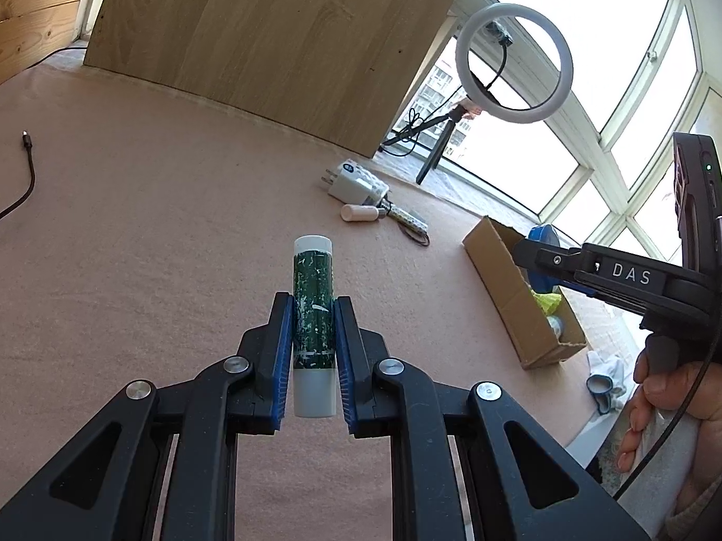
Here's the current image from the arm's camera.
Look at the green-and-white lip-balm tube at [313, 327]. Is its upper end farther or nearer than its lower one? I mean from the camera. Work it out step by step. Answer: Ends: upper [311, 235]; lower [316, 418]
Axis, lower to upper (right, down, forward): (-0.09, -0.93, 0.36)
Result: Farther
